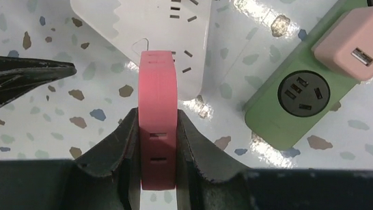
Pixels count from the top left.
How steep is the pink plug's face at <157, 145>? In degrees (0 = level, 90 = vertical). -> 18°
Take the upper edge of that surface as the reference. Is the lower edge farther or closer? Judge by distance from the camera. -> farther
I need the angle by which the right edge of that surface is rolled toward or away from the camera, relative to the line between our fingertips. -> 1° away
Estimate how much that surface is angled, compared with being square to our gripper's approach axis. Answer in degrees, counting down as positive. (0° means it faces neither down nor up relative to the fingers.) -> -31
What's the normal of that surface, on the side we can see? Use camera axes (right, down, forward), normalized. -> x=0.10, y=0.40, z=-0.91
